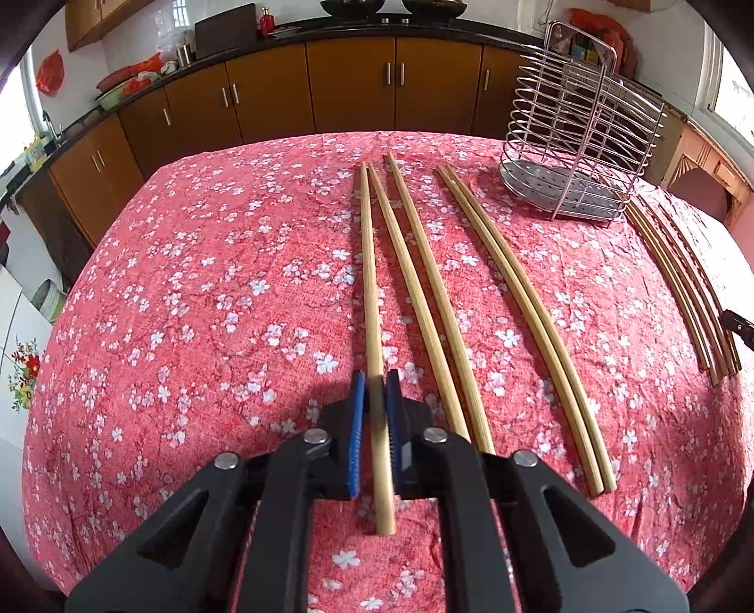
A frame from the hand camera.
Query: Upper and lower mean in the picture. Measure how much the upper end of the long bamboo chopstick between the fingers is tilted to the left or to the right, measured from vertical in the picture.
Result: to the left by 4 degrees
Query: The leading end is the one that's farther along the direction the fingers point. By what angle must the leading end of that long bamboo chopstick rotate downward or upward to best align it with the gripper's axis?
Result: turn it downward by 40 degrees
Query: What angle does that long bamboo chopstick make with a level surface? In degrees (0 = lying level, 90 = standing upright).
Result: 0 degrees
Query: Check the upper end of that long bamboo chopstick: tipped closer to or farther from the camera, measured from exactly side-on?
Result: farther from the camera
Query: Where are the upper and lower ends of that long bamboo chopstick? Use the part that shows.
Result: (362, 162) and (386, 534)
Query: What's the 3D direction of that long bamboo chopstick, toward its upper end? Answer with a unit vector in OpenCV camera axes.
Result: [-0.06, -0.82, 0.57]
